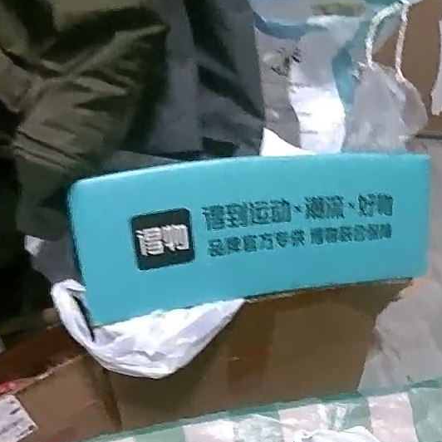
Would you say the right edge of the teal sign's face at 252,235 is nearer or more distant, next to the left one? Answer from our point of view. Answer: more distant
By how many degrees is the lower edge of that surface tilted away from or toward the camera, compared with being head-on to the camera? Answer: away by 15°
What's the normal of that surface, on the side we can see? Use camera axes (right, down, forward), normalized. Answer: [0.25, 0.22, -0.94]
